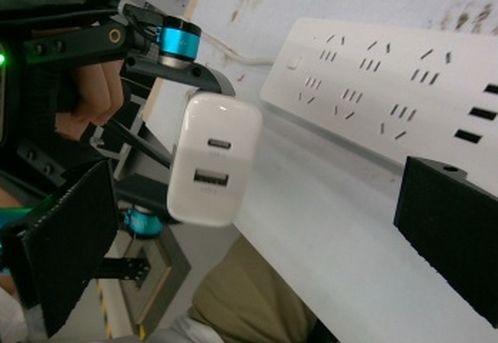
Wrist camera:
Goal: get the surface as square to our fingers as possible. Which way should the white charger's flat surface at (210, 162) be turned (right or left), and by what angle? 0°
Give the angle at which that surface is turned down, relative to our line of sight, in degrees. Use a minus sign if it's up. 17
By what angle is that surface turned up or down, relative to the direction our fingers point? down by 1°
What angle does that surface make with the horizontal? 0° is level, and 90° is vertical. 59°
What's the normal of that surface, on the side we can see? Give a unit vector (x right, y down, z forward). [0.07, 0.32, -0.94]
